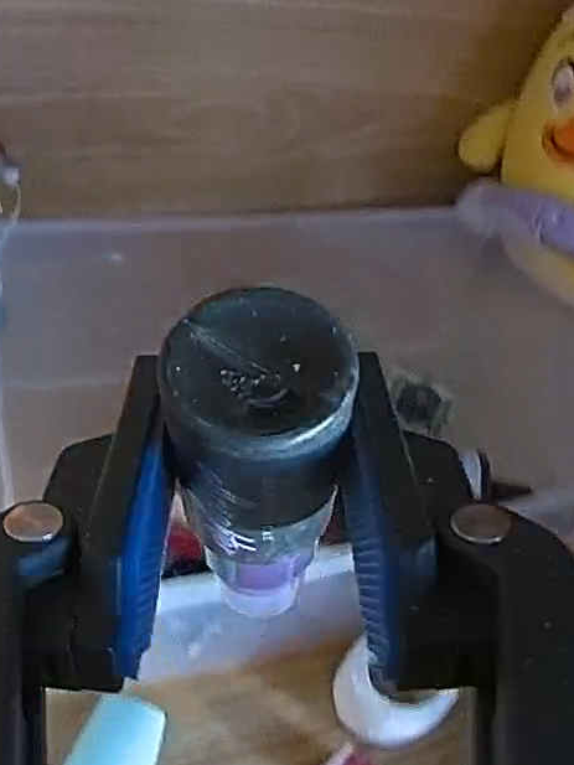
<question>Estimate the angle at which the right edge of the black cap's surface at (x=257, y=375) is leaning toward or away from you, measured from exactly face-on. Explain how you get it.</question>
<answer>Normal (right, down, forward): x=-0.05, y=-0.57, z=-0.82
Result: 6 degrees toward me</answer>
